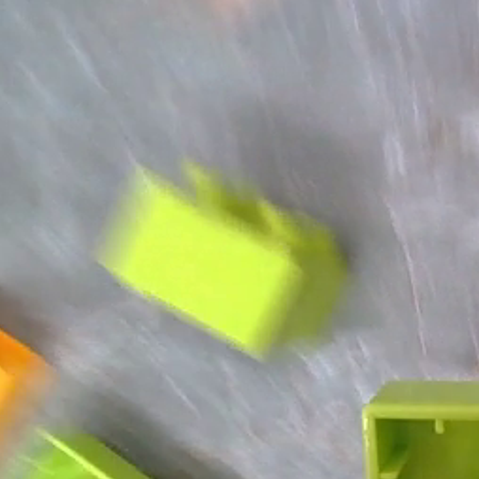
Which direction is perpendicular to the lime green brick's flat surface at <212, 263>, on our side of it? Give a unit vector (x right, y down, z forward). x=-0.42, y=-0.10, z=-0.90
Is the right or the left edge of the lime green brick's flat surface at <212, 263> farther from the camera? Left.
